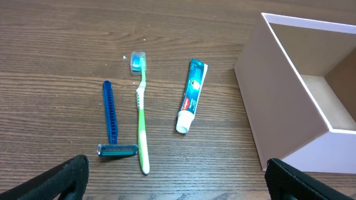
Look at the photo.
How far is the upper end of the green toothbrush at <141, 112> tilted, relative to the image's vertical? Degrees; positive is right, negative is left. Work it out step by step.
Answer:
Ends: upper <139, 51>; lower <144, 175>
Result: -2
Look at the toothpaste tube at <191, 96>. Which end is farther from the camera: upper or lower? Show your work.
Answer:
Ends: upper <200, 60>; lower <182, 133>
Axis, lower to upper (right, down, forward): x=0.23, y=-0.72, z=0.66
Result: Upper.
